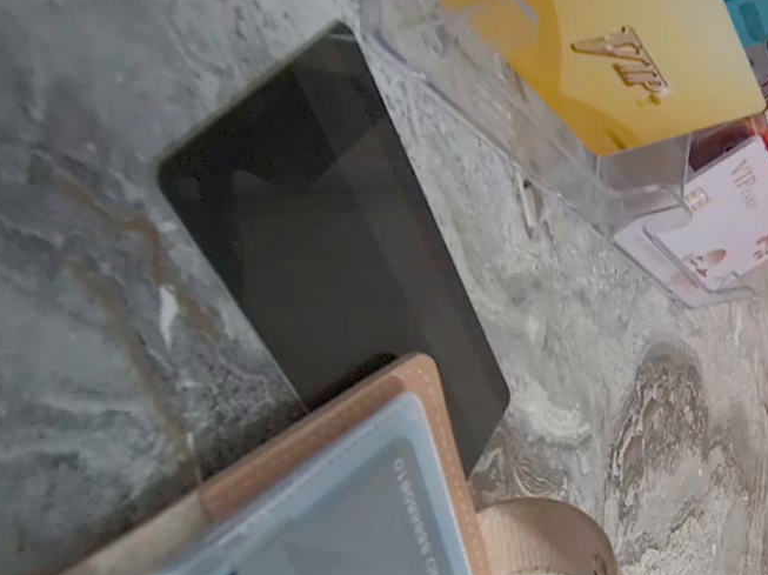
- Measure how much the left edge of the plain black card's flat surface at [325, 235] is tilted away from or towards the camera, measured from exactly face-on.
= 48 degrees towards
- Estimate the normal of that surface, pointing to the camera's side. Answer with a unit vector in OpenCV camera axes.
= [0.78, -0.05, -0.62]
